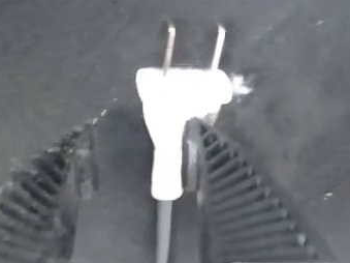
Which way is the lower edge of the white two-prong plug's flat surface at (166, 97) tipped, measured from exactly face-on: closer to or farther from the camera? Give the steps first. Normal (right, down, forward): x=0.09, y=0.42, z=-0.90
Result: farther
